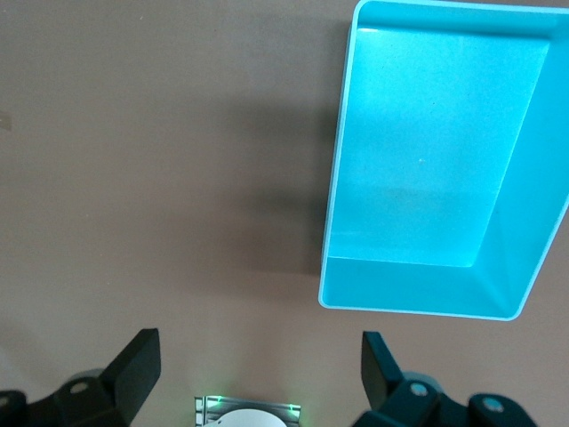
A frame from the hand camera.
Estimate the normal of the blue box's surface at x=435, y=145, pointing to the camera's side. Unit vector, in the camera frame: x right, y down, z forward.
(-0.04, 0.41, -0.91)
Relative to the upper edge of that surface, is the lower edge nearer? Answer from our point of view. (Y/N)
N
